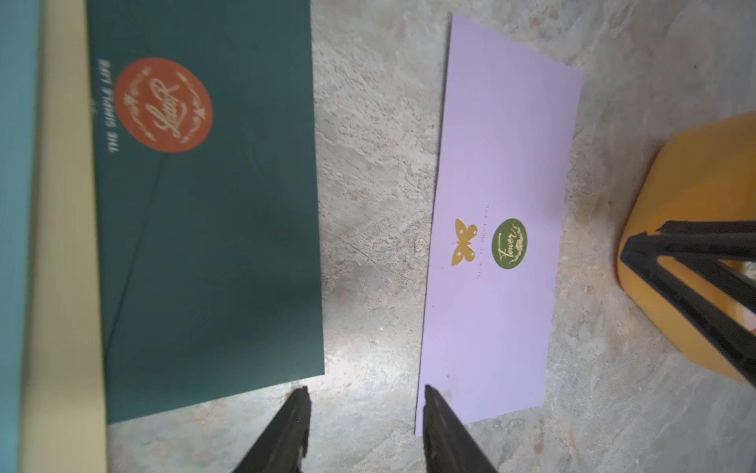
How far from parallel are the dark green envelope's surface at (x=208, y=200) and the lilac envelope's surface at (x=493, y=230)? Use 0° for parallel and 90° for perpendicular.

1 deg.

